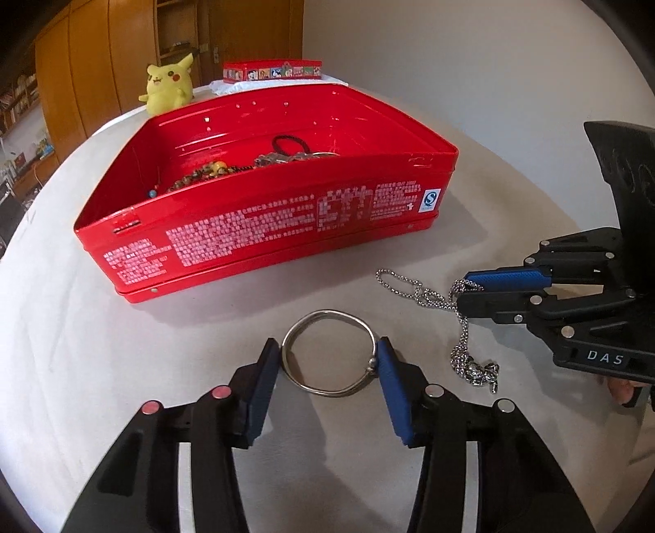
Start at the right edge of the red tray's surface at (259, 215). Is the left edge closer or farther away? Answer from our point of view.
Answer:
Closer
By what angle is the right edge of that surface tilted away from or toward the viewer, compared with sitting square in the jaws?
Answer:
Away by 20°
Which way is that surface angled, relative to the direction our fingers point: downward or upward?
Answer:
Down
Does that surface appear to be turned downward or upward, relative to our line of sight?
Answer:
Down
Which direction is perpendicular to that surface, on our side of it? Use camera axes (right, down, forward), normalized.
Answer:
(0.35, 0.72, -0.60)
